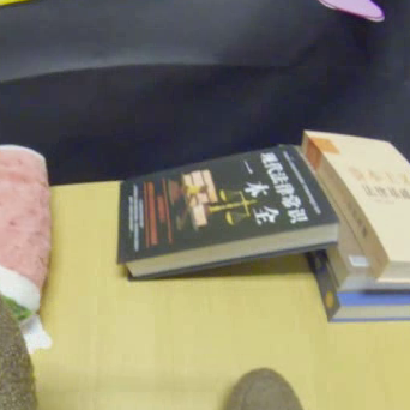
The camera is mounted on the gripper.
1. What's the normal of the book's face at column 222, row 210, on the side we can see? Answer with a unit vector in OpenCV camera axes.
[-0.25, -0.70, -0.67]
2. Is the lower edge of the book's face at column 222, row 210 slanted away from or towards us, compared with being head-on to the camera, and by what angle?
towards by 45°
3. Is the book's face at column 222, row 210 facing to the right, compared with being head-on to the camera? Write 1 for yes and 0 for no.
0
